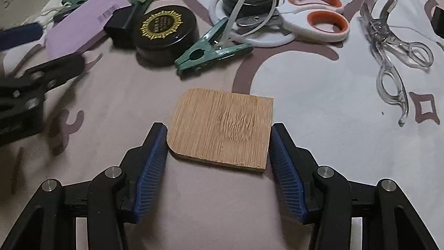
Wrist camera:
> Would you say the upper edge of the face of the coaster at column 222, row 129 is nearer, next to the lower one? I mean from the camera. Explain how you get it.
Normal (right, down, forward): [-0.08, -0.37, -0.93]
Result: no
